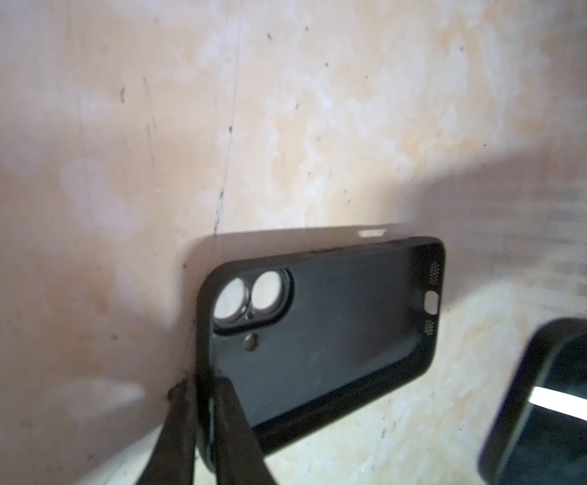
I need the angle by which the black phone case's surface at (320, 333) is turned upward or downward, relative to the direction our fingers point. 19 degrees up
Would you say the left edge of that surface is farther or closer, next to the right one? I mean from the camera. closer
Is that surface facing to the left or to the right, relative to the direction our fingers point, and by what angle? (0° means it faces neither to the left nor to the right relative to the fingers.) 26 degrees right
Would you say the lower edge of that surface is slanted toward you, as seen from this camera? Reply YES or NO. NO
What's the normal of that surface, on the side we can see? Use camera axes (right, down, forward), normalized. (0.68, 0.12, -0.72)
